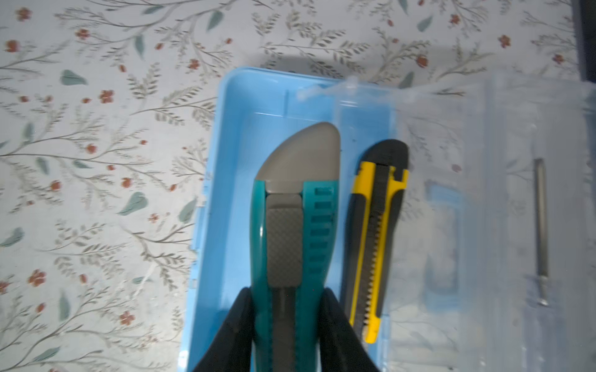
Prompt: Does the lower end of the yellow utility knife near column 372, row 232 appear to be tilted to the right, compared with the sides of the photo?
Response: No

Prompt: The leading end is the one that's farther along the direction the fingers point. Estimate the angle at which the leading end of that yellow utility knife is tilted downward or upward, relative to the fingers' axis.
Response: Up by 59 degrees

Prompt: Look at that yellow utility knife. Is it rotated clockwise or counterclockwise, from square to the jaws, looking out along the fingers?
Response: CW

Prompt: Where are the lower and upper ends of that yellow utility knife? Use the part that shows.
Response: column 355, row 337 and column 386, row 139

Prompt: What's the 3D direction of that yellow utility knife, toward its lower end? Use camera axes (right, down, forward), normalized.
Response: [-0.19, 0.98, -0.06]

